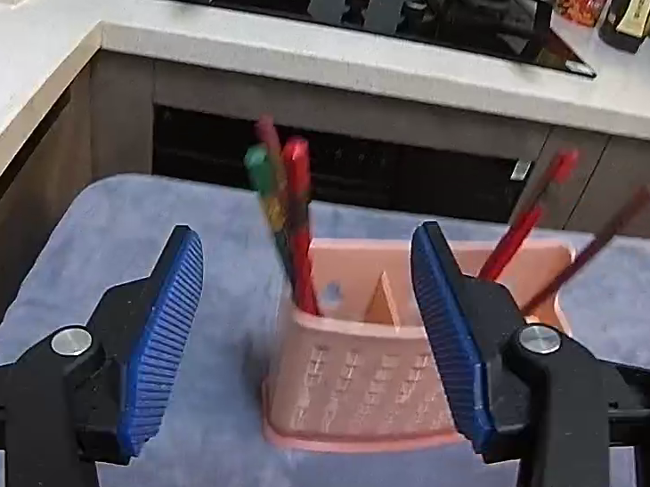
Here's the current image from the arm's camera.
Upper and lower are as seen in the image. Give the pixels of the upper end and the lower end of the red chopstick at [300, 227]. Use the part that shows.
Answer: [294, 137] and [306, 316]
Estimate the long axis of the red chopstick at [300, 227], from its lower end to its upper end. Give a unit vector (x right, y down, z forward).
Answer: [-0.01, -0.64, -0.76]
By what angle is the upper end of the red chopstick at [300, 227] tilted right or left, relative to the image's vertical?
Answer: 4° left.
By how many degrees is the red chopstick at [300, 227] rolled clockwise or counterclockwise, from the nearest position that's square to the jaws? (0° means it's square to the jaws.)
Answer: 3° counterclockwise.
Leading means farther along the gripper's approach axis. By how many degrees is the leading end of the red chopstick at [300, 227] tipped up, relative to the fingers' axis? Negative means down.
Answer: -71
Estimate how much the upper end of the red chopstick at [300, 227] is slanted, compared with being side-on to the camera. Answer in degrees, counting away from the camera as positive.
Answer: -50
